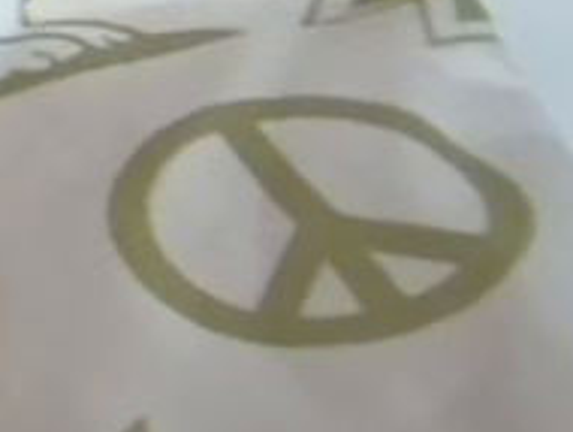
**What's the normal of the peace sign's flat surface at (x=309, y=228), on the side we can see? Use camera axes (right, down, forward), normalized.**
(-0.14, -0.62, -0.77)

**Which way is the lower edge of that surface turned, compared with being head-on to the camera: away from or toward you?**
Toward.

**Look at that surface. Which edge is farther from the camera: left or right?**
Left.

